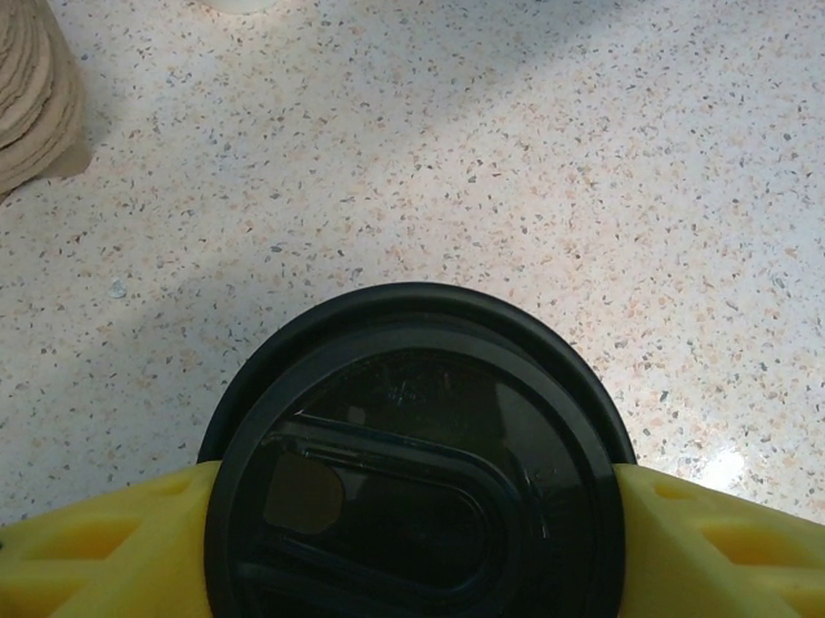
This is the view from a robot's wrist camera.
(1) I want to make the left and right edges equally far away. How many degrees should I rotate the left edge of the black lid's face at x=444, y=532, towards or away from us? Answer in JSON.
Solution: {"turn": "away", "degrees": 3}
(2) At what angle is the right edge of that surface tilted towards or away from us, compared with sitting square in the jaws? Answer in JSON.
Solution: {"direction": "away", "degrees": 1}
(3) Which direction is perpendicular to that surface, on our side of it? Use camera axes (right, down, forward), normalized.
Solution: (-0.01, -0.11, -0.99)
